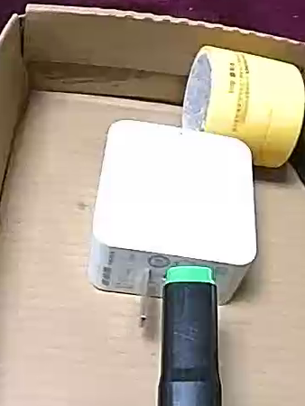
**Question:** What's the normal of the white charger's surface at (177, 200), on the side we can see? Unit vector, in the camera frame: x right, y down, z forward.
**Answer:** [0.18, -0.61, -0.78]

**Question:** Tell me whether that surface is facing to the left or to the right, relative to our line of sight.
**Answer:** to the right

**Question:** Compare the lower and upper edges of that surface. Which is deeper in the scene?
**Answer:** the upper edge

